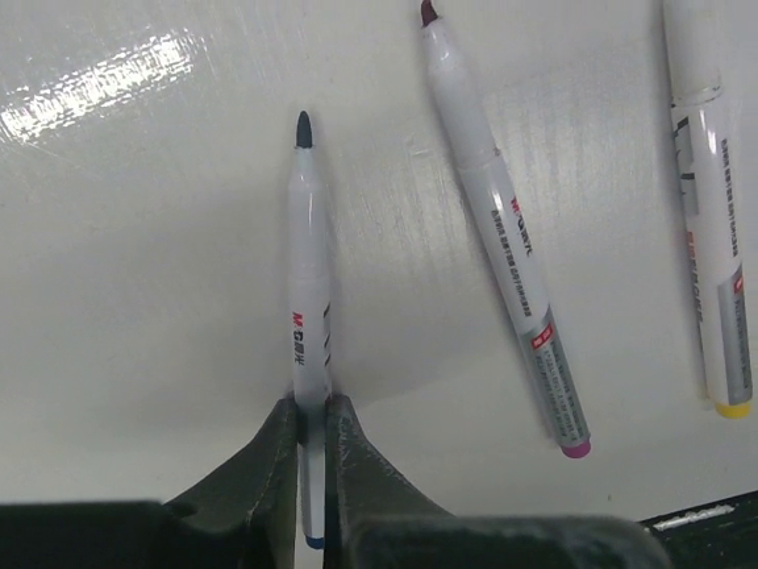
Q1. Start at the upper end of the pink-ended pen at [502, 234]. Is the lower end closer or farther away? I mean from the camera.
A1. Farther away.

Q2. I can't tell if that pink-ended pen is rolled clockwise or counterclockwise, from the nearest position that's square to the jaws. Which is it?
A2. Counterclockwise.

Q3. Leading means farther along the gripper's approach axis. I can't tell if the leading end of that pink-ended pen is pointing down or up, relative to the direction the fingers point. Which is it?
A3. Up.

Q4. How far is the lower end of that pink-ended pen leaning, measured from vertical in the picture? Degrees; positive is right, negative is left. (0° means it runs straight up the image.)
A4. 19

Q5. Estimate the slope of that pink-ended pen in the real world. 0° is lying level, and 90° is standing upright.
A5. 3 degrees.

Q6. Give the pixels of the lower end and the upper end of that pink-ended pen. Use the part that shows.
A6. [579, 458] and [420, 1]

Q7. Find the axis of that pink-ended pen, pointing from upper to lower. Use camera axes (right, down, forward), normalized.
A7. [0.40, 0.82, 0.41]

